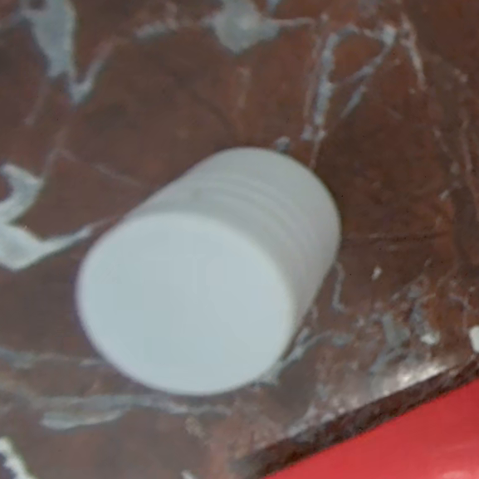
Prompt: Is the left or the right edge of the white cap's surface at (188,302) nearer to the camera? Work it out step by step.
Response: Normal (right, down, forward): x=-0.35, y=0.43, z=-0.83
Result: The right edge

